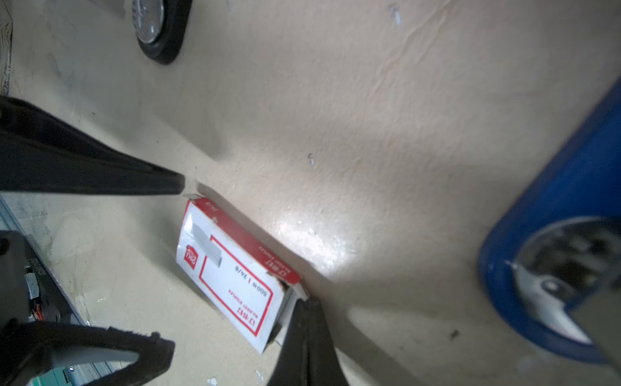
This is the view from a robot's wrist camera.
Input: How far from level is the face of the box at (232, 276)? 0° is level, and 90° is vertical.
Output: 3 degrees.
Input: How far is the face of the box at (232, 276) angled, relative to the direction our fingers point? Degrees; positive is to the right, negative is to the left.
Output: -30
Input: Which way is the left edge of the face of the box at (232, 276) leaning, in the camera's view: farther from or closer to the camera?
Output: Farther.
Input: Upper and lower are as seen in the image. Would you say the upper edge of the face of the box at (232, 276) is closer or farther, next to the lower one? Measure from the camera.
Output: Closer.
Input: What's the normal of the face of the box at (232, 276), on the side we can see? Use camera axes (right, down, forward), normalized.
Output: [-0.45, 0.09, -0.89]
